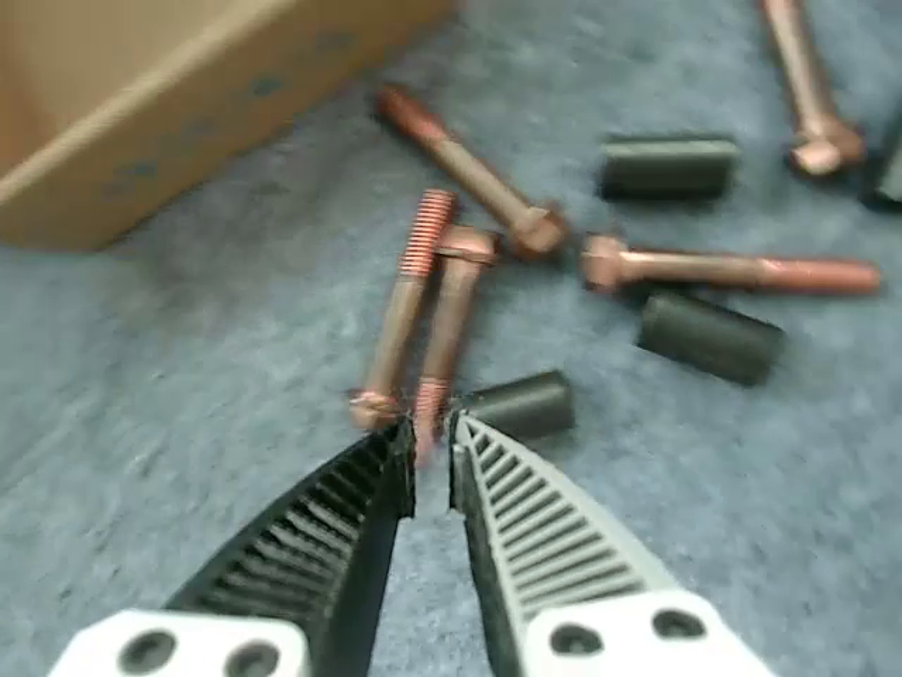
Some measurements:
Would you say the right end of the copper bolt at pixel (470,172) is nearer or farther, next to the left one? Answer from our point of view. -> nearer
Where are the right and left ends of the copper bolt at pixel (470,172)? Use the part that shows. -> (555,249) and (380,89)
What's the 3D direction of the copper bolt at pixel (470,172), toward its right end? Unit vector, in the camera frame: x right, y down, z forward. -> x=0.67, y=0.69, z=-0.26
